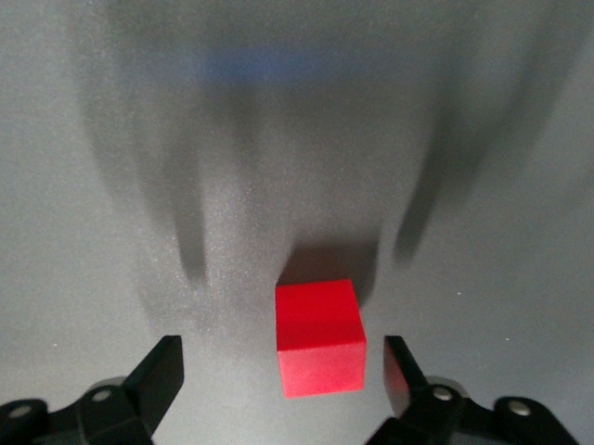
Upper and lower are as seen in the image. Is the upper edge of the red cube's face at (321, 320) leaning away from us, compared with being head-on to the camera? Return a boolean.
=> True
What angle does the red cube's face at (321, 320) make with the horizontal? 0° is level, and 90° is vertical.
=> 89 degrees.
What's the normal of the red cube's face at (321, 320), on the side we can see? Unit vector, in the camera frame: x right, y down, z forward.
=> (-0.09, -0.82, -0.56)
